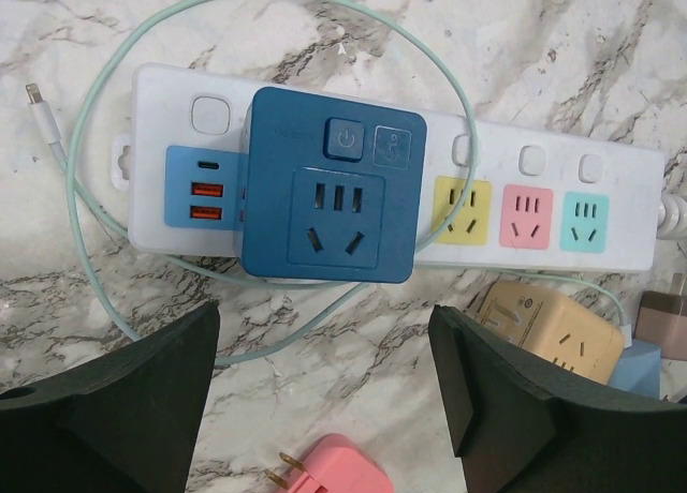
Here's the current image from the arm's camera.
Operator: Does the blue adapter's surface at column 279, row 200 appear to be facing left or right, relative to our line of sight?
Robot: right
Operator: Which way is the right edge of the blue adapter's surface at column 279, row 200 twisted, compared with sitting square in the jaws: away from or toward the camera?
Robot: away
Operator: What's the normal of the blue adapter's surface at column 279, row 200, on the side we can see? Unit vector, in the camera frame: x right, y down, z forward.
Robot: x=0.31, y=0.09, z=-0.95
